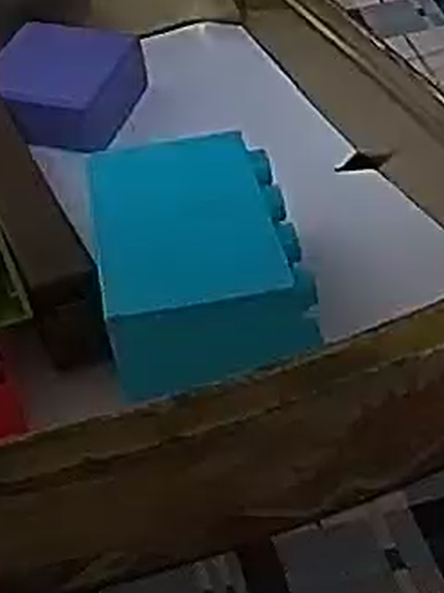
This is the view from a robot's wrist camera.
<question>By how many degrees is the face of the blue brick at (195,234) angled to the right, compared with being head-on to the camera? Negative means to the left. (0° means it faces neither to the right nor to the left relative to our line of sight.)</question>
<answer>-7</answer>
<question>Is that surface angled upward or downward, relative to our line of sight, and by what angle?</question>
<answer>Upward by 51°.</answer>
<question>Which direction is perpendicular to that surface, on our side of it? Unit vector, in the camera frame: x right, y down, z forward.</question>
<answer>x=-0.07, y=-0.74, z=-0.67</answer>
